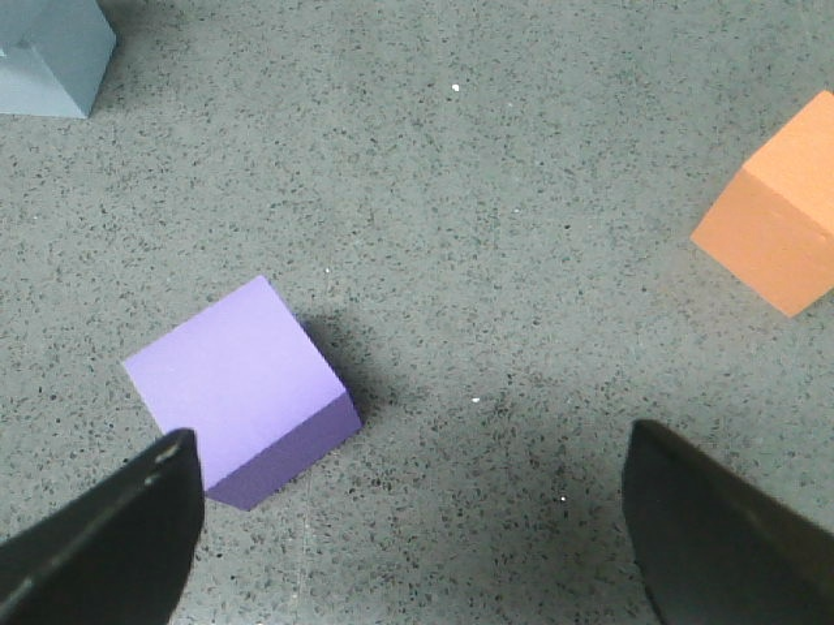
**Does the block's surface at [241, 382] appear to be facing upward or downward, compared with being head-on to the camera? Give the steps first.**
Normal (right, down, forward): [-0.01, -0.37, -0.93]
Result: upward

